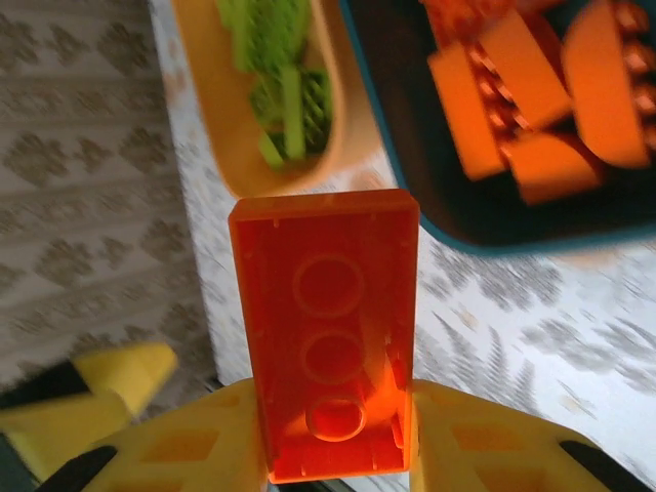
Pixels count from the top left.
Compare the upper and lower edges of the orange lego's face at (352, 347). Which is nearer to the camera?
upper
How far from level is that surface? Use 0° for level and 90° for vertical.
50°
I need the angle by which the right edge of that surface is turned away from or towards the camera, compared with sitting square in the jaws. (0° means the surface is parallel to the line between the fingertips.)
away by 2°
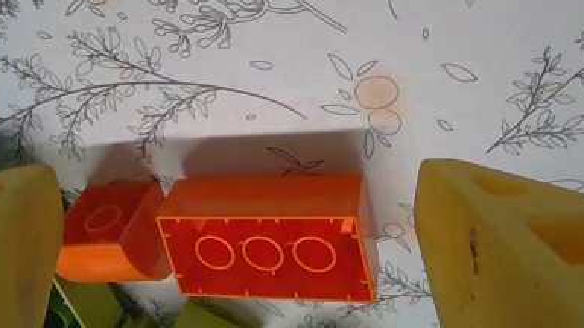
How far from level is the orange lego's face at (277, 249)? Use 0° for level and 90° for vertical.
2°
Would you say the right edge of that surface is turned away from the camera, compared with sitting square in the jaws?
nope
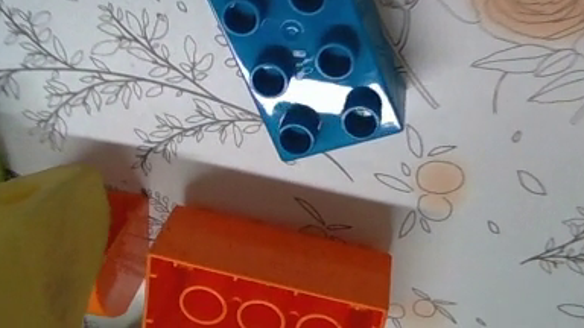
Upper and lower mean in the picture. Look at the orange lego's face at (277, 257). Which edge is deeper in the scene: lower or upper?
upper
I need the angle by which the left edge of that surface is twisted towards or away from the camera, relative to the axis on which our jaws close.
towards by 11°
